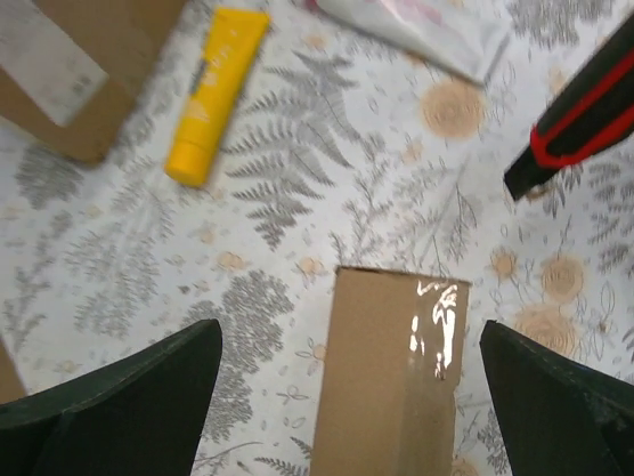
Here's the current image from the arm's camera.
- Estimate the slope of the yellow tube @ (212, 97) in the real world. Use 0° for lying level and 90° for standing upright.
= 6°.
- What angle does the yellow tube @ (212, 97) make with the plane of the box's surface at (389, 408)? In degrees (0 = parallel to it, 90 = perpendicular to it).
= 6°.
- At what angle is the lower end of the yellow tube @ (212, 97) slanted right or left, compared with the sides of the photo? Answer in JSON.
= {"direction": "left", "degrees": 19}
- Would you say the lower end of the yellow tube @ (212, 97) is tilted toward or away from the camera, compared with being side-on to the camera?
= Toward.
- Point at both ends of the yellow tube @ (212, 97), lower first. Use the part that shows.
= (182, 184) and (245, 2)
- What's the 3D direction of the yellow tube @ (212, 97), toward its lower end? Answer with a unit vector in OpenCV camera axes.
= x=-0.22, y=0.92, z=-0.33
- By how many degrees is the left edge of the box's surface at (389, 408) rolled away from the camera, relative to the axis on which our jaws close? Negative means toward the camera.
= 7
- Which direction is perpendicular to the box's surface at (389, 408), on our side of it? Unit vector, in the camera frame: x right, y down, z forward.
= x=-0.20, y=-0.27, z=-0.94
